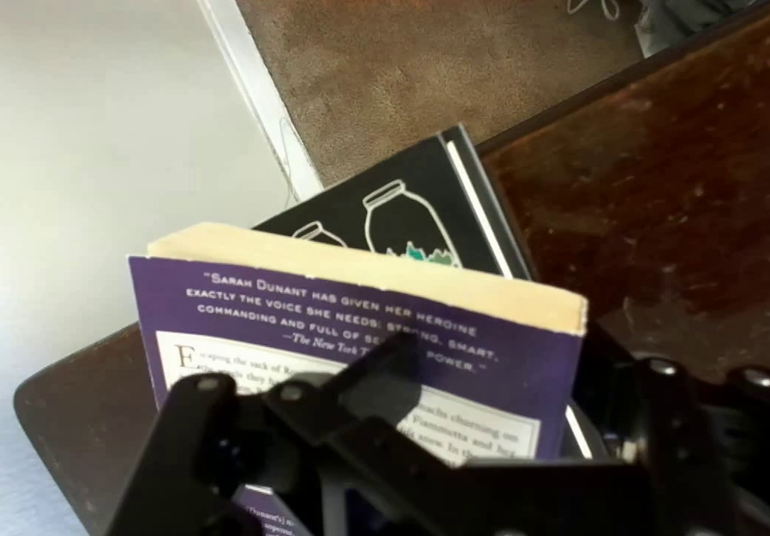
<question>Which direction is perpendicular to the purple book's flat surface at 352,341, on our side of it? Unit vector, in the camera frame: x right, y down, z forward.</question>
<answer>[-0.33, 0.34, -0.88]</answer>
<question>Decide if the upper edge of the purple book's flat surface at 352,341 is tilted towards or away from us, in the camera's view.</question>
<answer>Towards us.</answer>
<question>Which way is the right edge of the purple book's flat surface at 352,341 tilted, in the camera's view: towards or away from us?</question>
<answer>Towards us.</answer>
